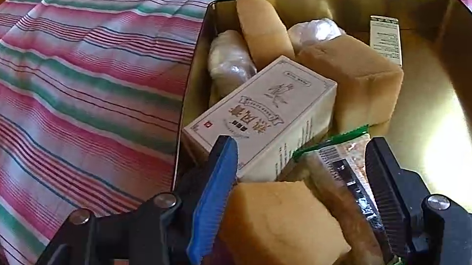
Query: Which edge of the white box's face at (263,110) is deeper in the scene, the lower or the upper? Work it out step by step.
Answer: Normal (right, down, forward): (-0.14, -0.61, -0.78)
Result: The upper edge.
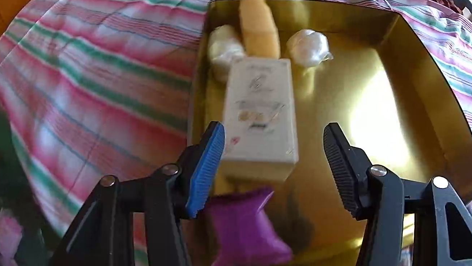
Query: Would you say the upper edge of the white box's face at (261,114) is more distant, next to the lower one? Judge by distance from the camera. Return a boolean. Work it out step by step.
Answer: Normal (right, down, forward): (-0.01, -0.45, -0.89)
Result: True
